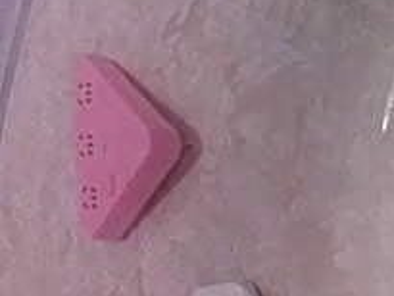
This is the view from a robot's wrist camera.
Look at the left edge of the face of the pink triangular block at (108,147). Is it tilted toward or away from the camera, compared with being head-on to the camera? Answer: Away
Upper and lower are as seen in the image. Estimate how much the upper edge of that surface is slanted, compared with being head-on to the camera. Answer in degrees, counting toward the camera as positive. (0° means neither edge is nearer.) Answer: -5
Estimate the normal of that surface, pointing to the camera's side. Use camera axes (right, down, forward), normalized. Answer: [-0.75, -0.03, -0.66]
